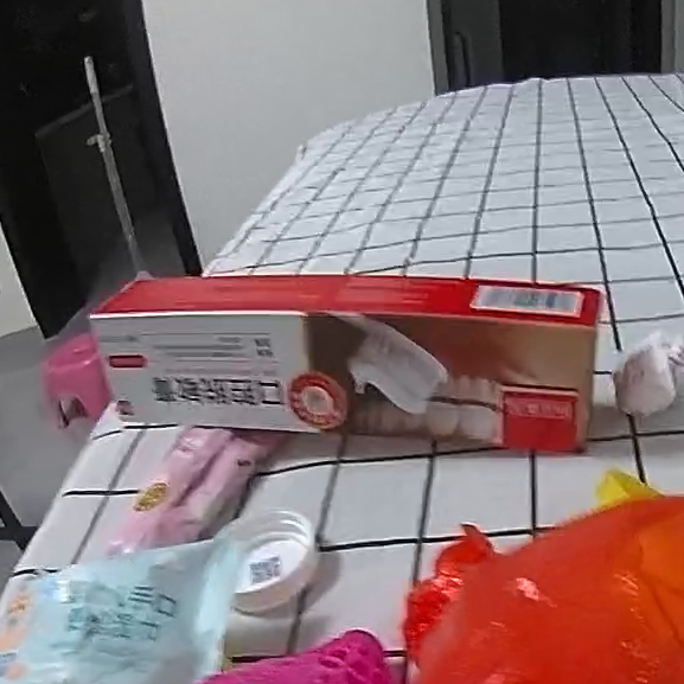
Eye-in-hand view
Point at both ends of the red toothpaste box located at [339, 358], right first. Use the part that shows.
[594, 367] and [89, 364]
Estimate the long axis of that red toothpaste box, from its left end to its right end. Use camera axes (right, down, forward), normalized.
[0.92, 0.02, -0.38]
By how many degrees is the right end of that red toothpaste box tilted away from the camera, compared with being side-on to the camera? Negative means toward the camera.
-26
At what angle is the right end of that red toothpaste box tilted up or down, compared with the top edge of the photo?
0 degrees
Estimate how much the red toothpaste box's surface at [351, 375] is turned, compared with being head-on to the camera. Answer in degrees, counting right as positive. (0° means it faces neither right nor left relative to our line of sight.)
-23
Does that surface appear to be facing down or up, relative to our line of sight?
down
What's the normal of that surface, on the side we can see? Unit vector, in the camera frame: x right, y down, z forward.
[-0.36, 0.43, -0.83]
